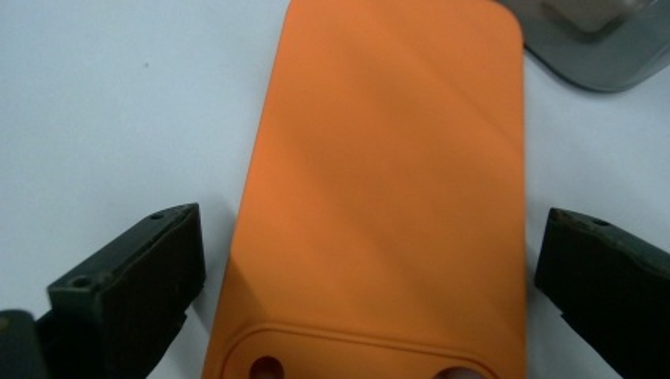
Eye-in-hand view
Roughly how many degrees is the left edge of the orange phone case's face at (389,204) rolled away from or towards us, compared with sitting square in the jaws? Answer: 0 degrees
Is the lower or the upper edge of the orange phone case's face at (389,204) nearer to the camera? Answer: Lower
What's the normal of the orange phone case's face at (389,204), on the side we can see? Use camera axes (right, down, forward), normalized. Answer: x=0.01, y=-0.30, z=-0.95
